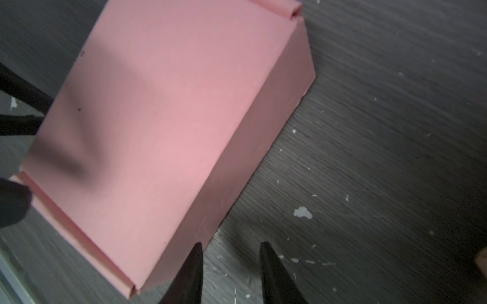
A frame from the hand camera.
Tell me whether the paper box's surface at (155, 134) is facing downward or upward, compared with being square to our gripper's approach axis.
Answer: Up
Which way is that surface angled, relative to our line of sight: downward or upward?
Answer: Up
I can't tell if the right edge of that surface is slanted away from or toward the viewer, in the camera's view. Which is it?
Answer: Toward
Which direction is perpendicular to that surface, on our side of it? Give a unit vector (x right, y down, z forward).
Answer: x=-0.14, y=-0.08, z=-0.99
